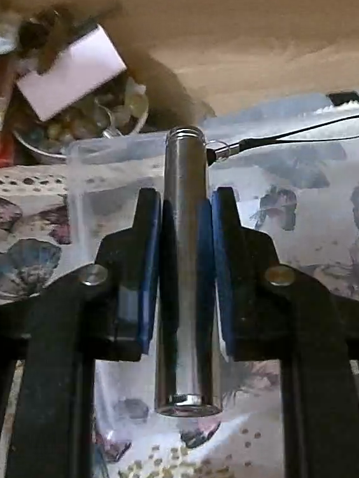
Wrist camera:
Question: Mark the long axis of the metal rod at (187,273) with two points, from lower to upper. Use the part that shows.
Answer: (189,417) and (185,127)

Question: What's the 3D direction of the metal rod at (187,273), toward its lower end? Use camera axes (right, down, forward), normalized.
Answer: (0.00, 0.83, -0.56)

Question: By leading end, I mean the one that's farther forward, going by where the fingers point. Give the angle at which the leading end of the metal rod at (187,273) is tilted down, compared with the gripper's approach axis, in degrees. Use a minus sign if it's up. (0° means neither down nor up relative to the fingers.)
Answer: -21

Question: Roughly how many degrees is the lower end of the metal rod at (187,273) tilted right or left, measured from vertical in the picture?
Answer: 1° right

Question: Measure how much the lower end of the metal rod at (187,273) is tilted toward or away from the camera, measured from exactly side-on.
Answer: 34° toward the camera

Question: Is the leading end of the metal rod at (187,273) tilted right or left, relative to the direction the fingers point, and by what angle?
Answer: 0°

